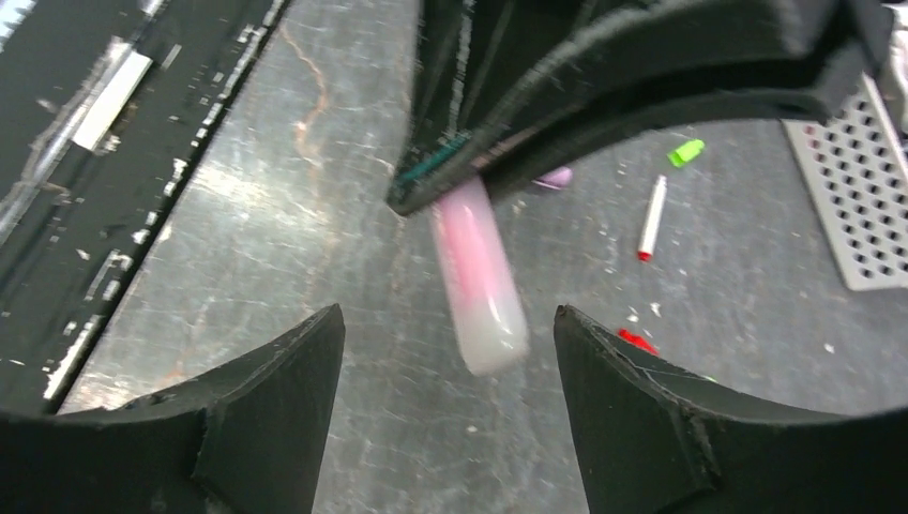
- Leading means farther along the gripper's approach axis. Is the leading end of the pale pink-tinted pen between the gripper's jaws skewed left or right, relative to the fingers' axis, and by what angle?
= Left by 13 degrees.
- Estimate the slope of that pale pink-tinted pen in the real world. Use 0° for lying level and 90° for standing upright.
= 13 degrees.
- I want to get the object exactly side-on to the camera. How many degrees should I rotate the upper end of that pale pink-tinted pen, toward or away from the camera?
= Turn it toward the camera by 19 degrees.
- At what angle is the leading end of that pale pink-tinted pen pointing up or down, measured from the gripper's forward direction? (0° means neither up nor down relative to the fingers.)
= Up by 17 degrees.
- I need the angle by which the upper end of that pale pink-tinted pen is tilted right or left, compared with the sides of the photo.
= Left by 15 degrees.
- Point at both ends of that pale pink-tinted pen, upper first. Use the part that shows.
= (454, 184) and (503, 369)
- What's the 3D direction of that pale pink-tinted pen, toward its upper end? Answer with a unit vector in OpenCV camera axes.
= (-0.22, -0.90, 0.37)
